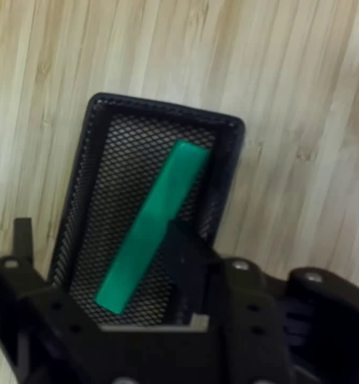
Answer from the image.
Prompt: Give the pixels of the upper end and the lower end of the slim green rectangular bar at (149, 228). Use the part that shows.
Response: (194, 144) and (106, 308)

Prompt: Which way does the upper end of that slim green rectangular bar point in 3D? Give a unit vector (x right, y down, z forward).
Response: [0.45, -0.89, -0.04]

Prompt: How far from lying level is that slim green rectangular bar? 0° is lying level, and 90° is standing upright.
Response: 2 degrees

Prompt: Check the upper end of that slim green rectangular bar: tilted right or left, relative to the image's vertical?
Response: right

